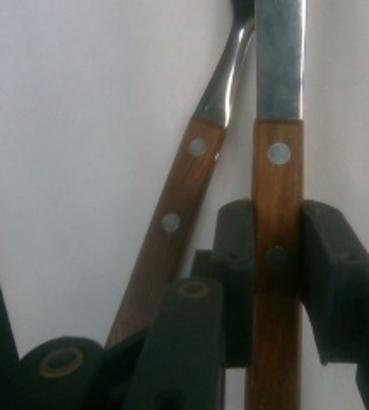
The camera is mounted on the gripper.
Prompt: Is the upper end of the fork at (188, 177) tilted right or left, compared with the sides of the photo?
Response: Right.

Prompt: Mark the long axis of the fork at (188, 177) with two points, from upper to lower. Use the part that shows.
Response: (255, 2) and (123, 349)

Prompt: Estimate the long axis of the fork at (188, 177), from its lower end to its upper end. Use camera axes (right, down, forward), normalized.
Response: x=0.35, y=-0.94, z=0.06

